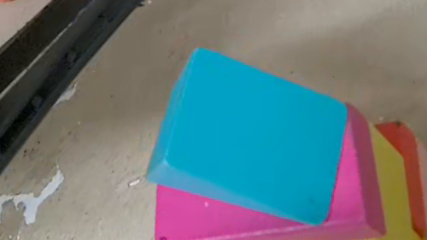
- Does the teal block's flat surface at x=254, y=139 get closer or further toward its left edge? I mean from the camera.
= Closer
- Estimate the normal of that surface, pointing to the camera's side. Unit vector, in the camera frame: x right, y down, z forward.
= [0.26, -0.15, -0.95]
